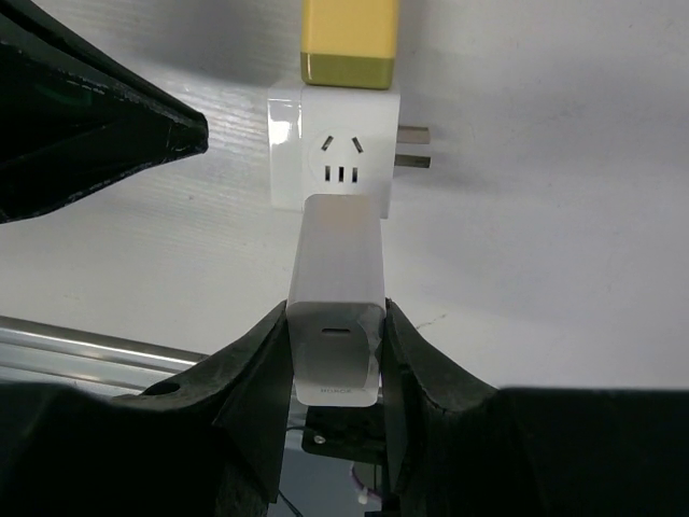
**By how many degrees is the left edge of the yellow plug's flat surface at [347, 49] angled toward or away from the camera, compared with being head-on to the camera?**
5° away from the camera.

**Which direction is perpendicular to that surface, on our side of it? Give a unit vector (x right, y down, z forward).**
(-0.10, 0.50, -0.86)

